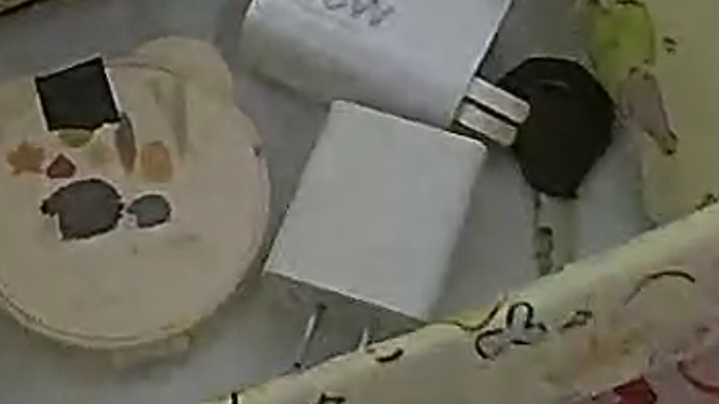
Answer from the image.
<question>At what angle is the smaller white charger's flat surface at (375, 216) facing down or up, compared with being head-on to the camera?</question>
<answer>23° up</answer>
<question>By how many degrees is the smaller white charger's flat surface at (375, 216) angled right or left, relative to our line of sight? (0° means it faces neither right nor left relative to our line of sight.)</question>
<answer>0°</answer>
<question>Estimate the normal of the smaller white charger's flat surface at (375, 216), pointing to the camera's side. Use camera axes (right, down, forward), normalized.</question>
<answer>[-0.01, -0.39, -0.92]</answer>
